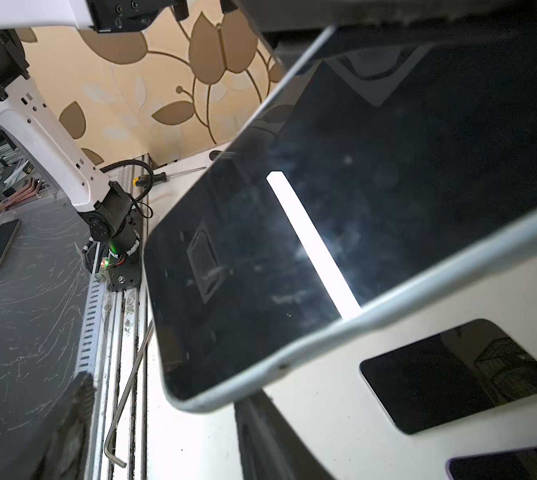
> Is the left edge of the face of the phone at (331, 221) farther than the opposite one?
yep
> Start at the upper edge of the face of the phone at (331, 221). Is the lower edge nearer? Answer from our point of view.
yep
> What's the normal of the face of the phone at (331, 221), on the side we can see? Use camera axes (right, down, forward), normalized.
[-0.52, -0.37, -0.77]
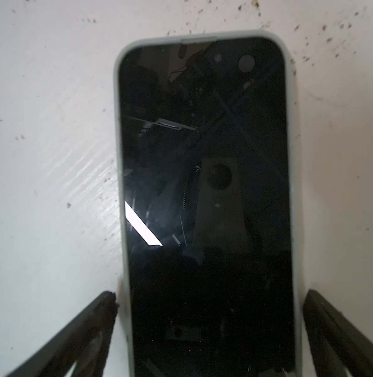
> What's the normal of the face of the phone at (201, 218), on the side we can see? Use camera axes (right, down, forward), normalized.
[-0.14, 0.06, -0.99]
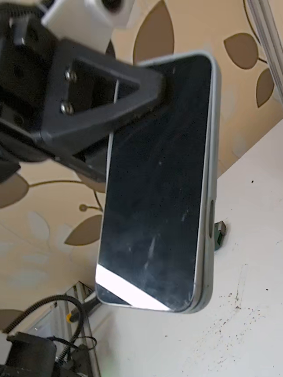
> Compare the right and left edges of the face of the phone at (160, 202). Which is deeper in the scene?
the left edge
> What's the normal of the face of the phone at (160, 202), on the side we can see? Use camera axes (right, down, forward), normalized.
[-0.61, -0.30, -0.74]
